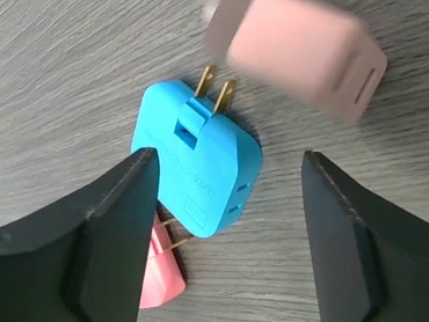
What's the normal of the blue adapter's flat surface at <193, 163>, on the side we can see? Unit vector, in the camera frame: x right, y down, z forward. (-0.68, 0.24, -0.69)
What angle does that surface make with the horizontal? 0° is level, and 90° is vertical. 2°
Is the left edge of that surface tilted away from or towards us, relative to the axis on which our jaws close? away
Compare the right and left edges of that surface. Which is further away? left
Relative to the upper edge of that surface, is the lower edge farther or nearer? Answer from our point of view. farther
